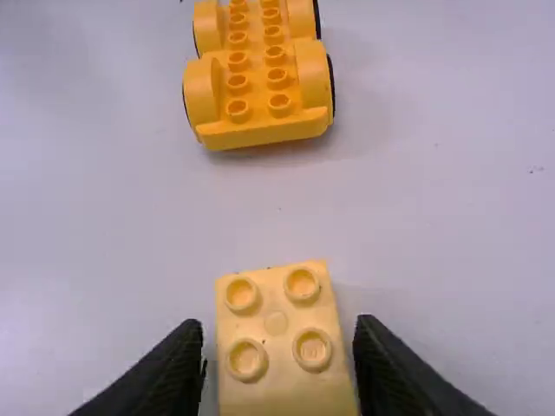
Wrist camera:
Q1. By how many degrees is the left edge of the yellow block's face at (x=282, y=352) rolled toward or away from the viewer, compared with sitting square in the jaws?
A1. away from the viewer by 6°

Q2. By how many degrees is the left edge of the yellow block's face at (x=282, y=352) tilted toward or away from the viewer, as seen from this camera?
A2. away from the viewer by 6°

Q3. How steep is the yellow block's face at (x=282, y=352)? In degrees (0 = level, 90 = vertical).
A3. 1°

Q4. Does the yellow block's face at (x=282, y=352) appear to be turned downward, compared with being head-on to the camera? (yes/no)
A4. no

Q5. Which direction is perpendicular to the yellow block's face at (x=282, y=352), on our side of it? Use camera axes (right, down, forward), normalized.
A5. x=-0.12, y=-0.52, z=-0.85

